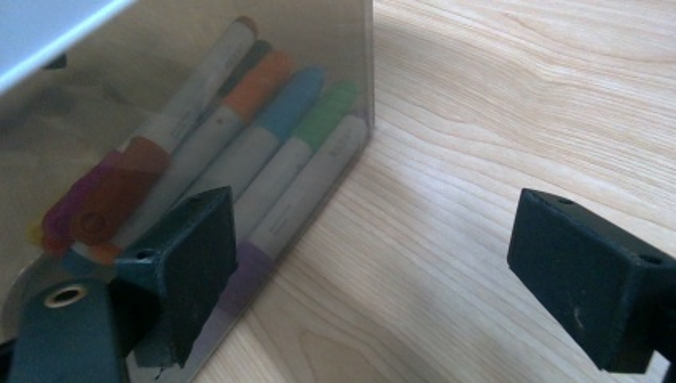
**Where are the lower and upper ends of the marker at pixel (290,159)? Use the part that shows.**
(228,236) and (352,82)

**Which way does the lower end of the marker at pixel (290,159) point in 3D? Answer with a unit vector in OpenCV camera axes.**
(-0.56, 0.78, -0.28)

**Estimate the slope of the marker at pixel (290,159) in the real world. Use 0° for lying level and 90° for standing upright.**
5 degrees

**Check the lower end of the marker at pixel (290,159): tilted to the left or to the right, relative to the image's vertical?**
to the left

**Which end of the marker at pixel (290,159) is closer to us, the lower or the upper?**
the lower end

